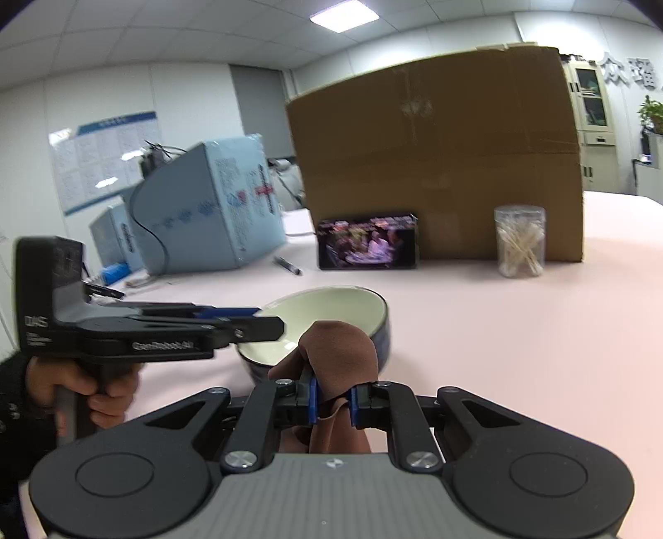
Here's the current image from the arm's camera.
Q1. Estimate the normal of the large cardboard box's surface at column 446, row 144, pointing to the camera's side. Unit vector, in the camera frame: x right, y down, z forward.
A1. x=-0.52, y=0.36, z=-0.77

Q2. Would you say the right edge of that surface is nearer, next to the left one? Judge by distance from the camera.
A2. yes

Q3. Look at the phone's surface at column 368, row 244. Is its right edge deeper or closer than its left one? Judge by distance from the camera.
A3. closer

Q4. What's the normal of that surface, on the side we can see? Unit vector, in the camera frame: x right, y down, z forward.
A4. x=-0.53, y=0.04, z=-0.84

